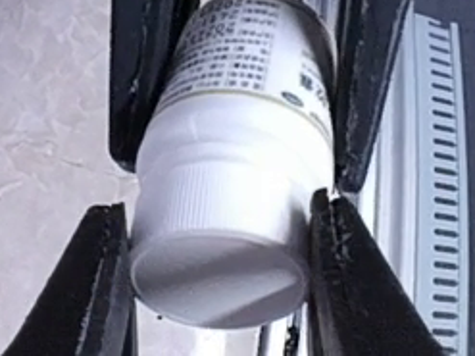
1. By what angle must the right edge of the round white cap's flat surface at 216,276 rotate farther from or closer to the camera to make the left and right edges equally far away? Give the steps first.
Normal (right, down, forward): (-0.01, 0.69, -0.72)
Result: Turn it 4 degrees farther from the camera.
